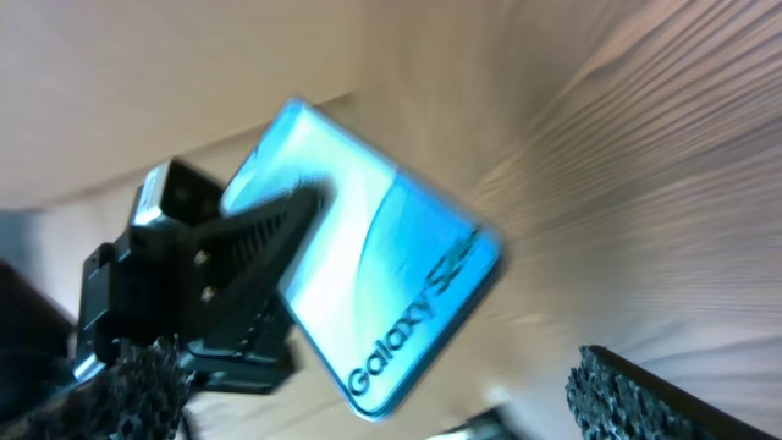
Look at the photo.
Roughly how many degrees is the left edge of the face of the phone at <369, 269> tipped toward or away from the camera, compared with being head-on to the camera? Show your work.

Normal (right, down, forward): (-0.55, -0.27, -0.79)
Result: 37° away

